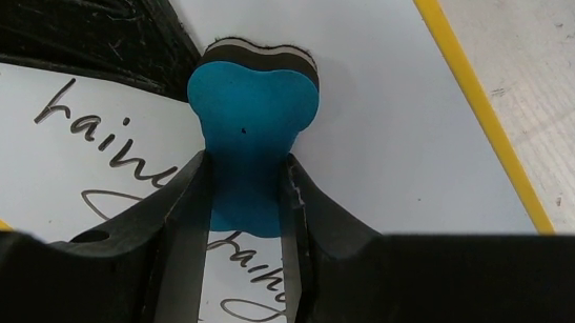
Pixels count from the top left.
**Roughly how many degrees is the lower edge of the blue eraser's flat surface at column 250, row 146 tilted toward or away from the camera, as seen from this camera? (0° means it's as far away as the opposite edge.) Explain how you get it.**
Normal (right, down, forward): x=-0.03, y=0.62, z=-0.79
Result: away from the camera by 36 deg

